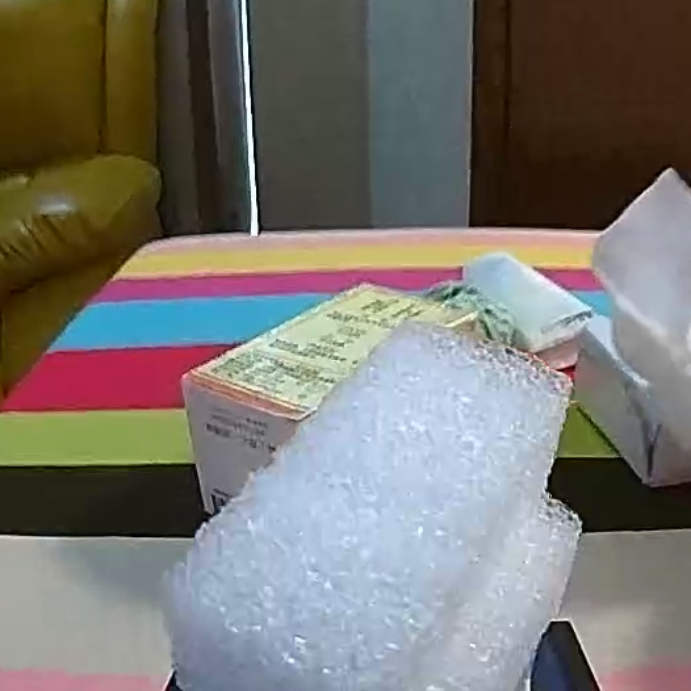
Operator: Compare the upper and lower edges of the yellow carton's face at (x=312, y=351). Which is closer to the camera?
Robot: the lower edge
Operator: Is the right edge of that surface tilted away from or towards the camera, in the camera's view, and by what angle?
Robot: towards the camera by 5°
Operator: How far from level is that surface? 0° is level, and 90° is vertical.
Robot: 2°
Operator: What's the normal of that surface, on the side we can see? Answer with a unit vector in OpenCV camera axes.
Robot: (-0.02, -0.90, -0.43)
